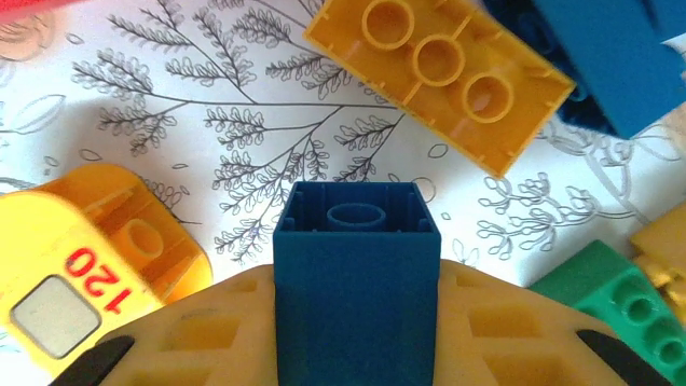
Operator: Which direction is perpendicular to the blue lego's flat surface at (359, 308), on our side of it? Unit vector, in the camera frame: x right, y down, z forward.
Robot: (-0.03, 0.25, -0.97)
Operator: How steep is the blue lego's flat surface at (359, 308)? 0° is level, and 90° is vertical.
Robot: 2°
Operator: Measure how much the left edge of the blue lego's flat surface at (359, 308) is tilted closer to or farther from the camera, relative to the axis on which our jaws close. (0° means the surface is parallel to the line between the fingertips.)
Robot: 1° farther
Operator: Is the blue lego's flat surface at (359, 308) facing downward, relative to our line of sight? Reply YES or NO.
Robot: YES
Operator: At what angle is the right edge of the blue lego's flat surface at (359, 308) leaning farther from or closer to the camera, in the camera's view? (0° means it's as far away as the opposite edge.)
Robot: 0°
